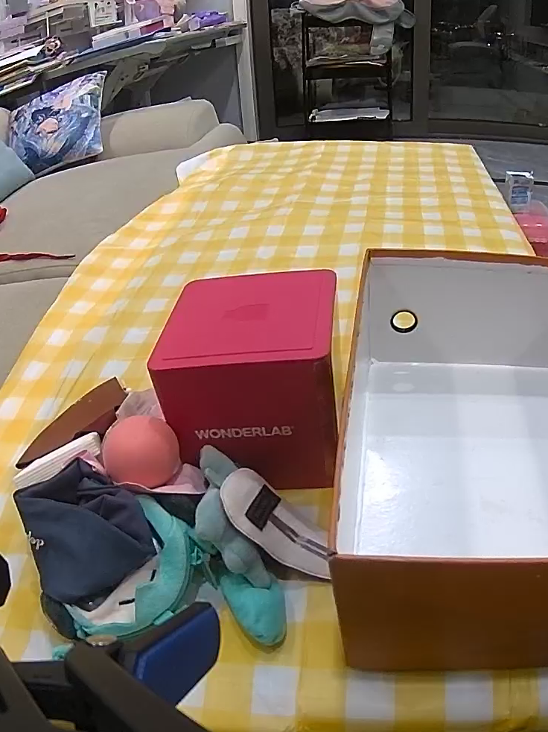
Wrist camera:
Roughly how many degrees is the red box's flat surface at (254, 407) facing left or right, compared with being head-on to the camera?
left by 10°
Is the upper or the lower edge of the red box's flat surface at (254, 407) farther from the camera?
the lower edge
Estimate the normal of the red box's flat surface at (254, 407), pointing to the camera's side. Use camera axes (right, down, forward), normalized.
(-0.12, 0.59, -0.80)
